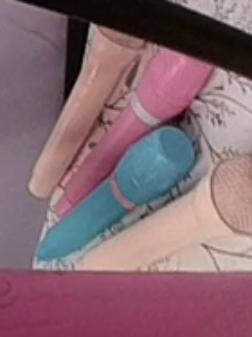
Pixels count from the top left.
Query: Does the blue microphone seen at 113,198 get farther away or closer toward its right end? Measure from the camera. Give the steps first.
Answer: Ends: right 187,136; left 38,258
Axis, left to right (right, down, forward): x=0.50, y=-0.43, z=-0.75
Result: Closer
